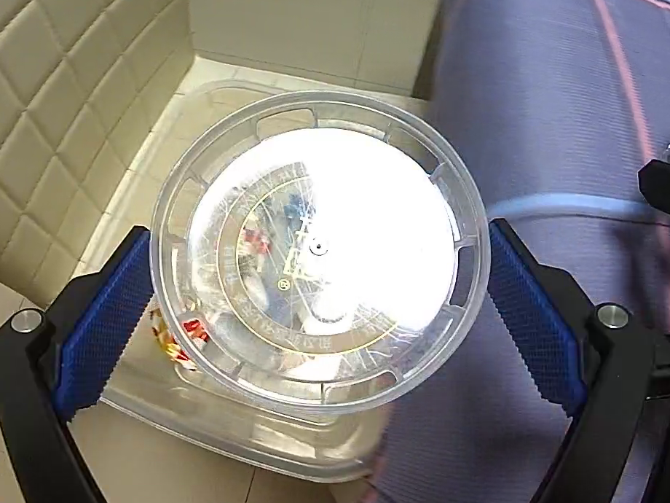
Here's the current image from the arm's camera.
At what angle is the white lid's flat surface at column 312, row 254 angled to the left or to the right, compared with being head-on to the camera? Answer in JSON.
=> {"direction": "left", "degrees": 3}
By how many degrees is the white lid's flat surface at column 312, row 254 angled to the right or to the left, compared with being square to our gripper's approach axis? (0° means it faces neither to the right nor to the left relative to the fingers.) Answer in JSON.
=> {"direction": "left", "degrees": 5}
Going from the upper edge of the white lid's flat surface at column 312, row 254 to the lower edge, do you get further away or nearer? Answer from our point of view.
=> nearer
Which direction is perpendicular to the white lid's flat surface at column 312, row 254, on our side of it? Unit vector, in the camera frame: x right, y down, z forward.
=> x=-0.01, y=-0.19, z=-0.98
